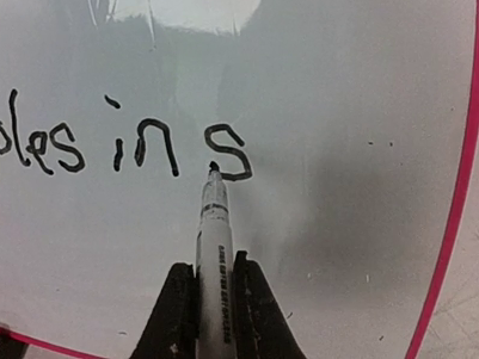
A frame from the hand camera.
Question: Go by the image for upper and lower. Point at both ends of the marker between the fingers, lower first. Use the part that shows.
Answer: (214, 358) and (215, 166)

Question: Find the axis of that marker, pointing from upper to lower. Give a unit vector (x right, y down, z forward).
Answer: [0.05, 0.39, -0.92]

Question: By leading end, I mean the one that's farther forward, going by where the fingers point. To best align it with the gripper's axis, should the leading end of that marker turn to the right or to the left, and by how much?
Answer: Turn it left by 1°

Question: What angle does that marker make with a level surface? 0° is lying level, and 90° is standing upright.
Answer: 31°

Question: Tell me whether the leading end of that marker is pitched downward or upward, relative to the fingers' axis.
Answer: Down

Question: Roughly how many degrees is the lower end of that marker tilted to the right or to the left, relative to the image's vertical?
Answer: 0°

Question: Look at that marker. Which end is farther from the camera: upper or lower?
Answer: Upper

